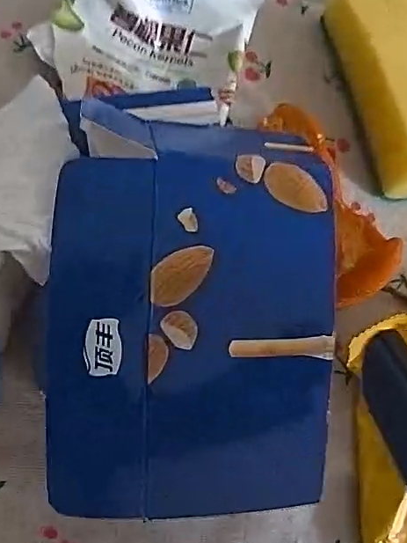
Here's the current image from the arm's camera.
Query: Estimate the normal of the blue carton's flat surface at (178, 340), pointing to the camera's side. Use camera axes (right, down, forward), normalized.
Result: [0.22, -0.03, -0.98]
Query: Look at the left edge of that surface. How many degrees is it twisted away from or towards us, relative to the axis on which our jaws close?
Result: 10° towards.
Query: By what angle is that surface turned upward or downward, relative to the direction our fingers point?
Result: 25° up.
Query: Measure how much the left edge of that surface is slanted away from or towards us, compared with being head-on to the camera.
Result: 10° towards.
